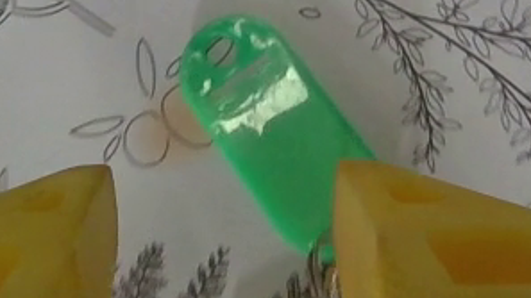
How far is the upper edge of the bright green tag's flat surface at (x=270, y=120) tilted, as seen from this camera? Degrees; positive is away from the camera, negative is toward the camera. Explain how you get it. Normal (right, down, forward): [-0.10, -0.02, -1.00]
Result: 4
